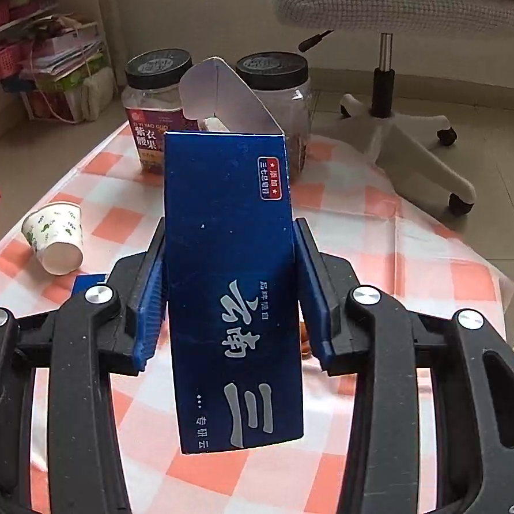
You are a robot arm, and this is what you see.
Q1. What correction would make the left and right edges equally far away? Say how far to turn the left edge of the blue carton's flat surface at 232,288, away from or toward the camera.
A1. Turn it away from the camera by 8°.

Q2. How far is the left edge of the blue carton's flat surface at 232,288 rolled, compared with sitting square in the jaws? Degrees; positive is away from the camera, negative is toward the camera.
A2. -8

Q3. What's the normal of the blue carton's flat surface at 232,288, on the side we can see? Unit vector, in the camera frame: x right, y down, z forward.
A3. x=0.20, y=-0.02, z=-0.98

